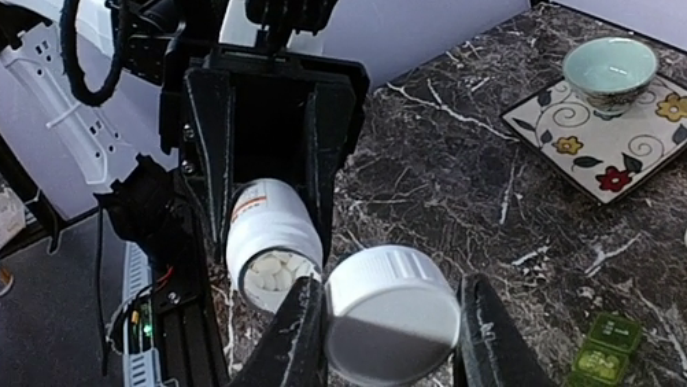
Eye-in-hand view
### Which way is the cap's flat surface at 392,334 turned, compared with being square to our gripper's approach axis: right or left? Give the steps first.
Normal (right, down, forward): (0.09, 0.38, -0.92)
Fingers: (0.08, -0.67, 0.74)
Result: Right.

